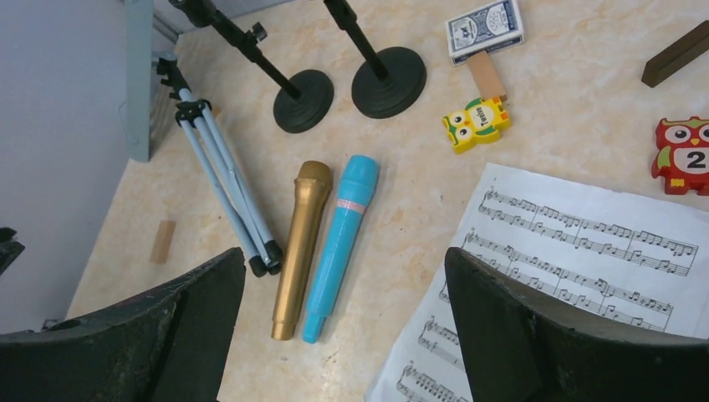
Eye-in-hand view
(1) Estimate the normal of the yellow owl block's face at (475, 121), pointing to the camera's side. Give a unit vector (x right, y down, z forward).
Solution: (-0.47, -0.32, -0.82)
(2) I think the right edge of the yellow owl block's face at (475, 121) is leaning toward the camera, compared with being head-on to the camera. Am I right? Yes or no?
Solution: yes
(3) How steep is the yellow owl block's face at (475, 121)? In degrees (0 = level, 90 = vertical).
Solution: 1 degree
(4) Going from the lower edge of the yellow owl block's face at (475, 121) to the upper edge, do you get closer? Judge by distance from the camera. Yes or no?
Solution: no
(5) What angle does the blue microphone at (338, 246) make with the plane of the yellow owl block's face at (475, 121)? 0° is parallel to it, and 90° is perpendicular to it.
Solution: 4 degrees
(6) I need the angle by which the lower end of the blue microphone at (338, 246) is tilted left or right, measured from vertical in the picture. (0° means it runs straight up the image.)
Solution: 17 degrees left
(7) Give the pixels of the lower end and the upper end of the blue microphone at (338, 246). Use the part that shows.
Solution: (308, 342) and (366, 156)
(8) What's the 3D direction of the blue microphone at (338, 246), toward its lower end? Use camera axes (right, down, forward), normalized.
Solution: (-0.30, 0.95, -0.11)
